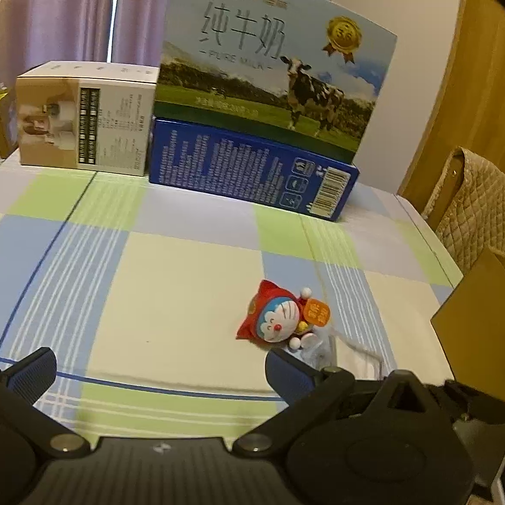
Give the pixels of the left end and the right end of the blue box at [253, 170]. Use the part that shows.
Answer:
[150, 150] and [352, 199]
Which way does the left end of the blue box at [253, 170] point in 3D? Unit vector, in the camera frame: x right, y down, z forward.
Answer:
(-0.94, -0.18, -0.28)
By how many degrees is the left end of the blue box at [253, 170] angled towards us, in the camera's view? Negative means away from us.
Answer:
15
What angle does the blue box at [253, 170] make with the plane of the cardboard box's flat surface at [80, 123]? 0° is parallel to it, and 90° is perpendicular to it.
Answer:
4 degrees.
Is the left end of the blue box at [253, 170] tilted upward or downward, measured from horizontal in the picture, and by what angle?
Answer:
Up by 14 degrees.
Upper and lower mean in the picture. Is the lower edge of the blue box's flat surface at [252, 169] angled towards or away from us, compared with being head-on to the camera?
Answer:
Away.
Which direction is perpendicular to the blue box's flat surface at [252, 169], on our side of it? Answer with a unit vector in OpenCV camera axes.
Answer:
(0.10, 0.64, -0.76)
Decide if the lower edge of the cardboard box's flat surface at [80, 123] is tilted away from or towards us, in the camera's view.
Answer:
Away.
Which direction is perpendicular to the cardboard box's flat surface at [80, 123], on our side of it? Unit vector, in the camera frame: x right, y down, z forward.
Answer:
(0.17, 0.65, -0.74)
